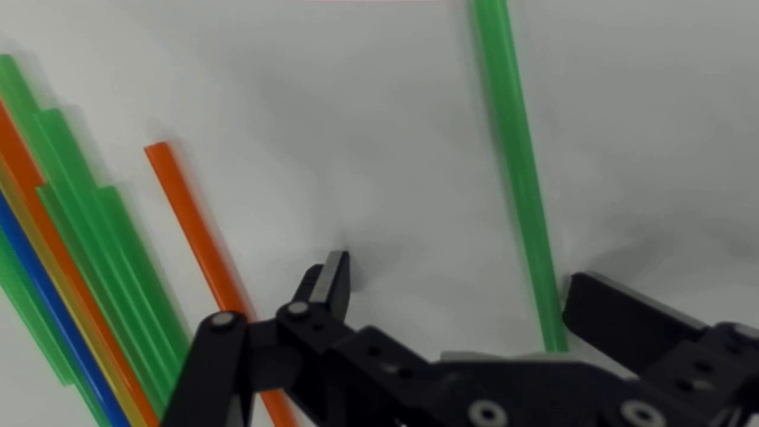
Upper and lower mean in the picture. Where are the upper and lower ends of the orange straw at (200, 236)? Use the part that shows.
(155, 143) and (242, 325)
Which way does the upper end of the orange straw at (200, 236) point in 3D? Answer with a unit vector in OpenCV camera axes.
x=-0.28, y=-0.90, z=-0.33
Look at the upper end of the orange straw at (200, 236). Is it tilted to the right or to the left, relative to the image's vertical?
left
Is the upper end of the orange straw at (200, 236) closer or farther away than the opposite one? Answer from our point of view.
closer
